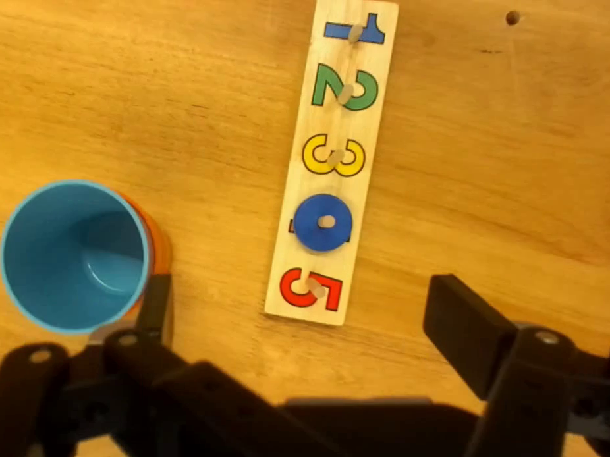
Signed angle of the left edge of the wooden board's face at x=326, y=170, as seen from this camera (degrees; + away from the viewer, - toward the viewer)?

-7

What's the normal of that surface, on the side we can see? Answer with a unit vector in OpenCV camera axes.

(0.09, -0.01, -1.00)

